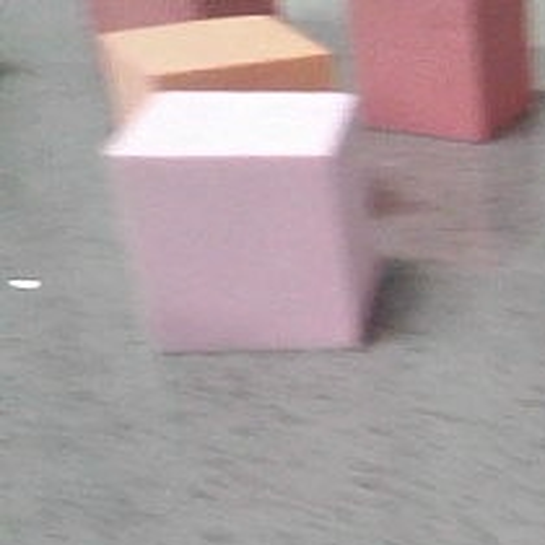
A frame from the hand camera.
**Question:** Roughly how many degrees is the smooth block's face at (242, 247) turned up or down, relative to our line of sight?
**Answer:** 23 degrees down.

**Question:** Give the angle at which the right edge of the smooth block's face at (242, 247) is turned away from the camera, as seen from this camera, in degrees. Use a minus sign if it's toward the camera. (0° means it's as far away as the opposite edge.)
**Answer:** -11

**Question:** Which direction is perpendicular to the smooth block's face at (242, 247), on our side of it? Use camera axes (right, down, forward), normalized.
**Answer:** x=-0.15, y=0.40, z=-0.90

